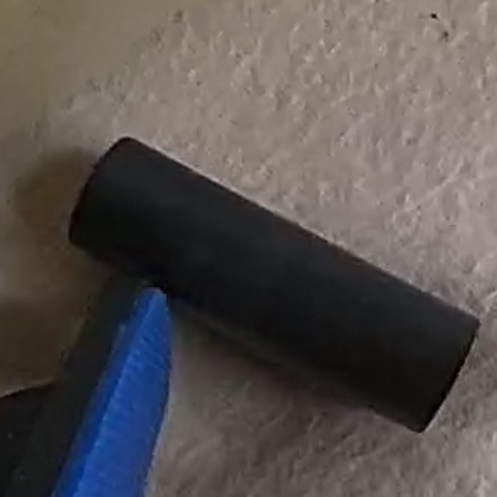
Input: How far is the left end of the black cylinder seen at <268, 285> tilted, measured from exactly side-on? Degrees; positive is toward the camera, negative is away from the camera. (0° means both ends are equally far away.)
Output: -3
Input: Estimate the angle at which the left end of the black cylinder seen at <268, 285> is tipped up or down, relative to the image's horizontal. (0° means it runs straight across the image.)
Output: Up by 28 degrees
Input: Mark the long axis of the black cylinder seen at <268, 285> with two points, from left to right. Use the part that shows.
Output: <83, 181> and <456, 382>
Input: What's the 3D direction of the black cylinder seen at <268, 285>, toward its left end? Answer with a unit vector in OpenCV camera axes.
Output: x=-0.87, y=-0.48, z=0.09
